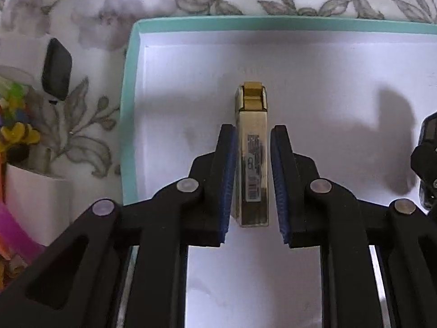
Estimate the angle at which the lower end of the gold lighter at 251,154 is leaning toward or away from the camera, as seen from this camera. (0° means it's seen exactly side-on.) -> Toward the camera by 3 deg
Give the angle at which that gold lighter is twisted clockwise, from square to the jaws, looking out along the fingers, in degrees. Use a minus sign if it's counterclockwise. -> 0
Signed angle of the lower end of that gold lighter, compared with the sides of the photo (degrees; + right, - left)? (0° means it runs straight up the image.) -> 0
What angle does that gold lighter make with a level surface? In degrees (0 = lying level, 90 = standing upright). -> 0 deg
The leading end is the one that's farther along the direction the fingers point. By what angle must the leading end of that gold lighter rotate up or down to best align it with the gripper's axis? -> Turn it down by 52 deg
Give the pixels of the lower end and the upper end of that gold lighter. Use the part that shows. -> 251,226 and 251,82
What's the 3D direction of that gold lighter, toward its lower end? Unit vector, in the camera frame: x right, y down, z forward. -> [-0.03, 1.00, -0.02]
